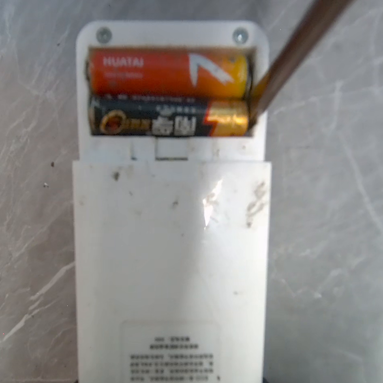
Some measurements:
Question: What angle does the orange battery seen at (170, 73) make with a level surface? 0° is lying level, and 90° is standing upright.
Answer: 26 degrees

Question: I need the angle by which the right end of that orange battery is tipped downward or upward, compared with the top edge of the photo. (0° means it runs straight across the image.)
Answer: down by 2 degrees

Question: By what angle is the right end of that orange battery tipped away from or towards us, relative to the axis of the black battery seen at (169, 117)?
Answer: away by 1 degree

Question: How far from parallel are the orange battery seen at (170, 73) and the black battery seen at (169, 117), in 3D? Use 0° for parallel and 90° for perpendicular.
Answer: 1 degree

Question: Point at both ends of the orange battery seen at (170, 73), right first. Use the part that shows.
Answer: (251, 76) and (87, 71)

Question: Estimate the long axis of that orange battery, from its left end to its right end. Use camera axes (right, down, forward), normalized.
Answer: x=1.00, y=0.03, z=0.07

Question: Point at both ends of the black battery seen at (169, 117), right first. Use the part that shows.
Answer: (248, 119) and (89, 116)

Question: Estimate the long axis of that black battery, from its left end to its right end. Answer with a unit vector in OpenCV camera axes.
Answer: x=1.00, y=0.03, z=0.05

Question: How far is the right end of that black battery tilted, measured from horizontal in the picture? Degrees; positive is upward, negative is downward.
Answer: -1

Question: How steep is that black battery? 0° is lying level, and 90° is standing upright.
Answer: 25 degrees

